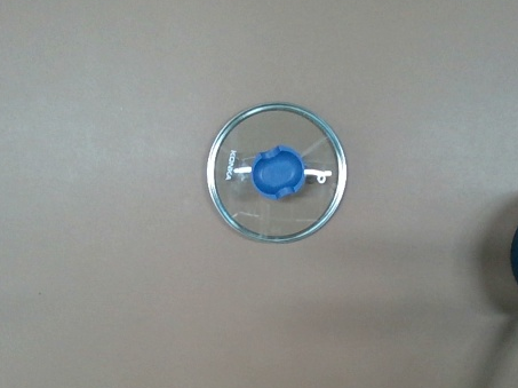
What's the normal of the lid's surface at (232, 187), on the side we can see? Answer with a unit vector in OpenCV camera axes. [0.01, 0.01, -1.00]
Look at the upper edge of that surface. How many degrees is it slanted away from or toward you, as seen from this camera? 1° away from me
